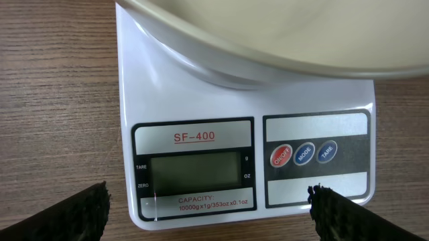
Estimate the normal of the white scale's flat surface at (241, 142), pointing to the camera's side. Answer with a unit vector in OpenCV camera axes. x=0.11, y=0.05, z=-0.99
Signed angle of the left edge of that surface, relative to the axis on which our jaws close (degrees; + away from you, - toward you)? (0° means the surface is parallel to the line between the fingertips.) -6
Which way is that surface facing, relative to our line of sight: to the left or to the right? To the right.
